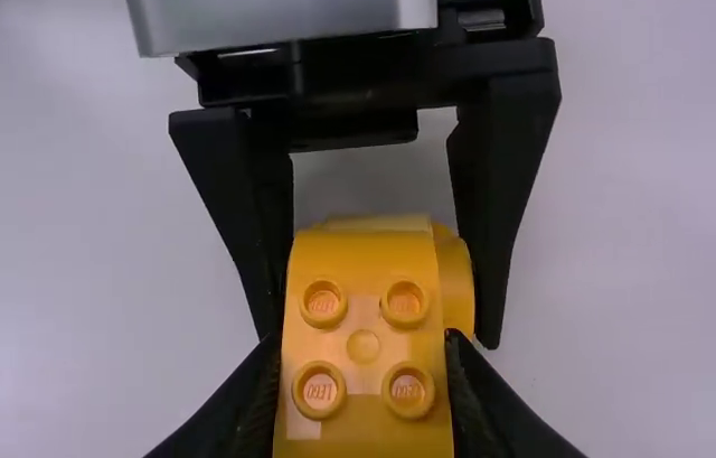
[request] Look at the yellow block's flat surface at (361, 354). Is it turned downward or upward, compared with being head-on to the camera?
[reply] up
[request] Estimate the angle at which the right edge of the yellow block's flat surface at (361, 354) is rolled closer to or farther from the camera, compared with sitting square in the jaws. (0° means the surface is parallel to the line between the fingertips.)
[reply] 1 degree closer
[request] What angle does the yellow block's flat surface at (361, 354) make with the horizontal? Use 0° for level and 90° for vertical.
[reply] 6 degrees
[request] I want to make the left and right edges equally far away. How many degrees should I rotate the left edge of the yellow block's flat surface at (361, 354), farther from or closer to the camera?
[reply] turn it 2 degrees closer to the camera
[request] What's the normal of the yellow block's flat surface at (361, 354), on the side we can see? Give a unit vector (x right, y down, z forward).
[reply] [-0.04, -0.40, -0.92]
